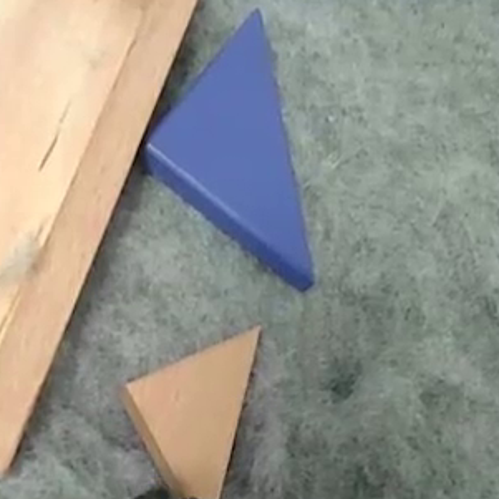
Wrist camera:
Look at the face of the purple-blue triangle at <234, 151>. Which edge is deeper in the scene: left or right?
the right edge

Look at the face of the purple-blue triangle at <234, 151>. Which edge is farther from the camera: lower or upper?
the upper edge

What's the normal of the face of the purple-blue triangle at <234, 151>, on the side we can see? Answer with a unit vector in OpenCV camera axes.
(0.36, -0.36, -0.86)

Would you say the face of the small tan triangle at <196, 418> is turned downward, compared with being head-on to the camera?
no

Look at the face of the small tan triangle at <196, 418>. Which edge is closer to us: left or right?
the left edge

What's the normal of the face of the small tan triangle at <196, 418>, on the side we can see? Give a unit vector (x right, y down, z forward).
(0.38, -0.36, -0.85)

